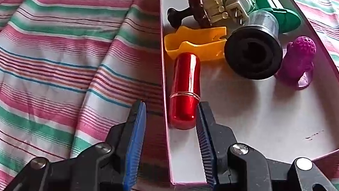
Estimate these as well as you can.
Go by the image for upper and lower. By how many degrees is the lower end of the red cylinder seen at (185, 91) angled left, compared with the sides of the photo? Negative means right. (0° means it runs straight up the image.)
9
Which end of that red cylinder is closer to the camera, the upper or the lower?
Lower
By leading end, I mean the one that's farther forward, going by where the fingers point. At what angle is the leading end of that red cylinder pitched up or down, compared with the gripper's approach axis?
32 degrees up
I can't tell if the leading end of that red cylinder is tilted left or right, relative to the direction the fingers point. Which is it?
Right
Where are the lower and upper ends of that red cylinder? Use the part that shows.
(178, 129) and (190, 53)
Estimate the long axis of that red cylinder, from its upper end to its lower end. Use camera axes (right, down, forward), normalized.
[-0.17, 0.85, -0.50]
